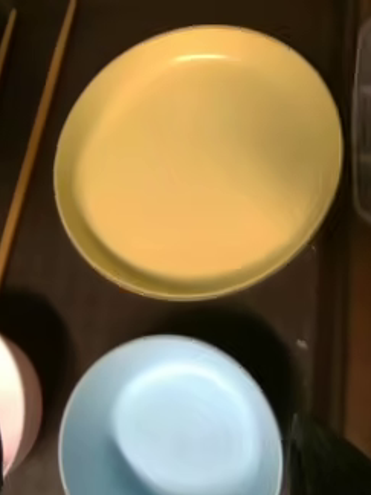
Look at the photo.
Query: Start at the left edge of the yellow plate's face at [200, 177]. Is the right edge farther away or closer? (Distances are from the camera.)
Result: Closer.
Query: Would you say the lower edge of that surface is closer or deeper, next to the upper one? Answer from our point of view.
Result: Closer.
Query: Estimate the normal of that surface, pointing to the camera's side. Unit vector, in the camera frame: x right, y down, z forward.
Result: (-0.19, -0.24, -0.95)
